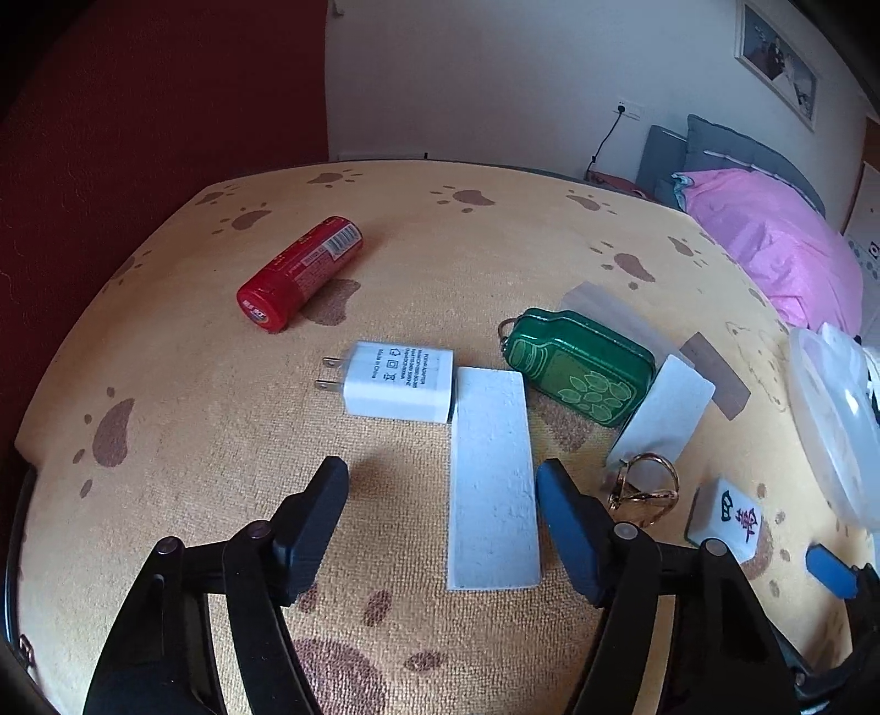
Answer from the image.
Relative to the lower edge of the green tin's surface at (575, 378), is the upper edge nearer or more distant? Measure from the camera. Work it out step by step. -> Normal (right, down, forward): (-0.55, 0.67, -0.50)
Result: Nearer.
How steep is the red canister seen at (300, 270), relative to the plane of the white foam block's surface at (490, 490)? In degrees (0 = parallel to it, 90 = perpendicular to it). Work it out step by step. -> Ends: left (250, 320); right (353, 223)
Axis, right to left (right, down, forward): (-0.35, 0.70, -0.62)
Other normal: (0.05, -0.66, -0.75)
Result: 1 degree.
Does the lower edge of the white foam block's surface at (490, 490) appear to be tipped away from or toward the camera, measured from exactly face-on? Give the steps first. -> Normal (right, down, forward): (0.05, -0.66, -0.75)
Result: Toward the camera.
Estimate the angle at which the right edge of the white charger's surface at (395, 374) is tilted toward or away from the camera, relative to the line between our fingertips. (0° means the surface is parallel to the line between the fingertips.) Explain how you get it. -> Normal (right, down, forward): (0.09, -0.63, -0.77)
Line between the fingertips: (1.00, 0.01, 0.01)
Result: Away from the camera by 5 degrees.
